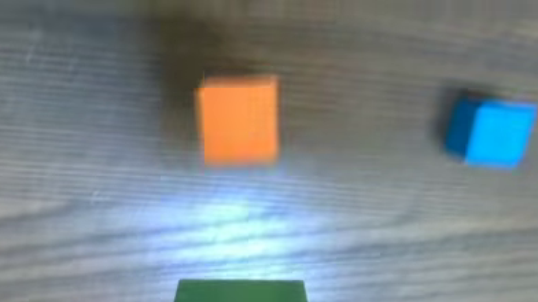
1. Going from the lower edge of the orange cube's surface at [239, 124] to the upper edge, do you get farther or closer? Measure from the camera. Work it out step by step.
Normal (right, down, forward): x=0.09, y=0.25, z=-0.96
Result: closer
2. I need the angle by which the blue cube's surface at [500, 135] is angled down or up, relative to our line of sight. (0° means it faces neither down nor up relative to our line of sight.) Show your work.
Normal (right, down, forward): x=0.02, y=0.12, z=-0.99
Result: down by 7°
